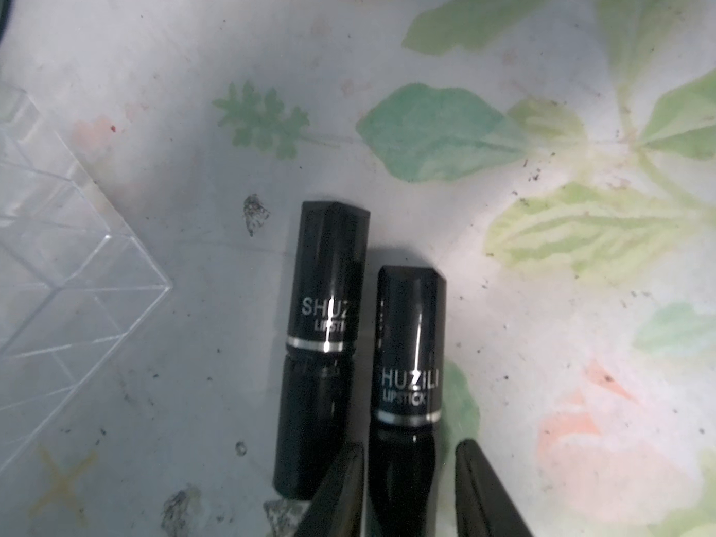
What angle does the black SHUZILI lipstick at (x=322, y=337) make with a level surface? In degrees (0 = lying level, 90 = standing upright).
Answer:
2°
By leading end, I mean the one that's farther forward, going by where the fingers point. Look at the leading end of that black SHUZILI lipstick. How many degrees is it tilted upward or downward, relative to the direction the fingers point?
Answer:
60° upward
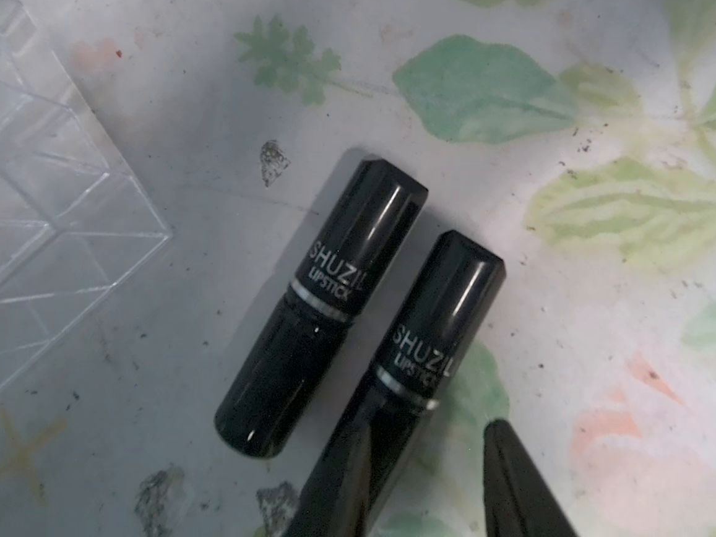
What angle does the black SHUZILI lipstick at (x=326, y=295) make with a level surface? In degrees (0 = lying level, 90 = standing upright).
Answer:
3°
